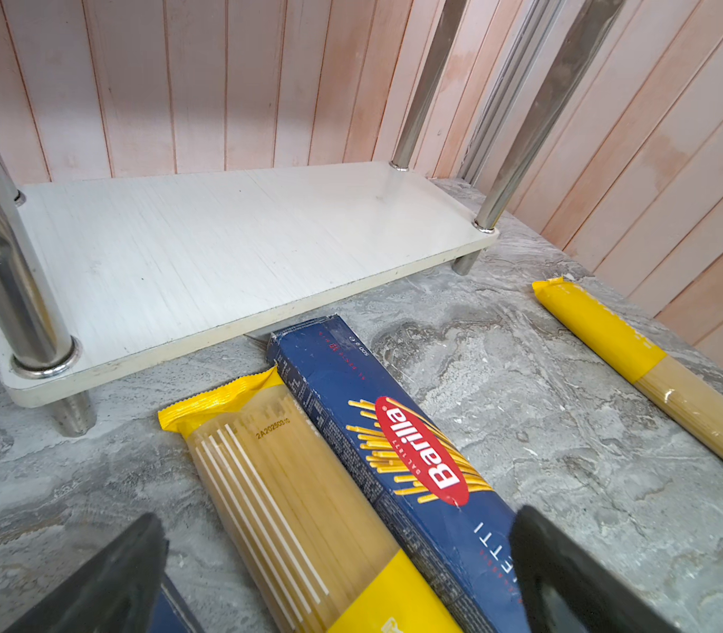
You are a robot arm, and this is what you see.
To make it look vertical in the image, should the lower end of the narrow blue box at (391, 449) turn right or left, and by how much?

Turn it left by 38°.

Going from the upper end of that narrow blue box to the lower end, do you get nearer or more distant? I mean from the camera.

Nearer.

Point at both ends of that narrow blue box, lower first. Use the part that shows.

(530, 629) and (290, 318)

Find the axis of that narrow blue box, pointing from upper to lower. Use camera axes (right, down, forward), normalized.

(0.63, 0.64, -0.44)

